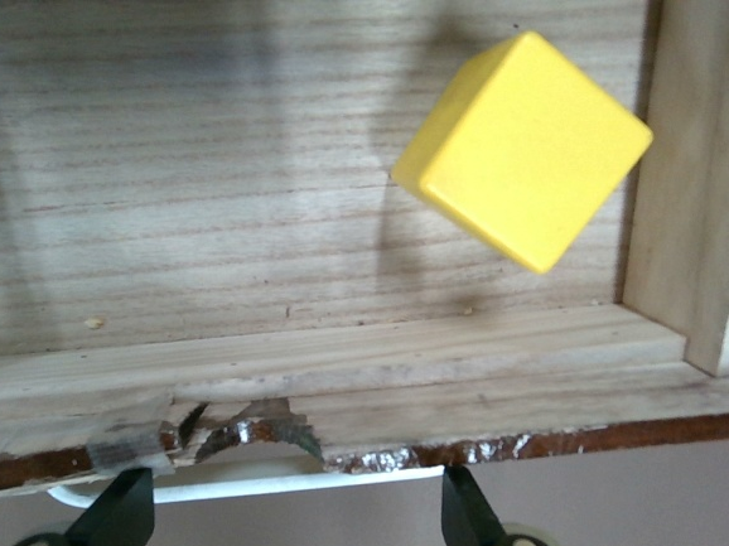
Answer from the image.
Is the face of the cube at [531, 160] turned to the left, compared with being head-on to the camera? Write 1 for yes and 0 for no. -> 0
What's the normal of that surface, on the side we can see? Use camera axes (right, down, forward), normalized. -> [0.14, 0.23, -0.96]
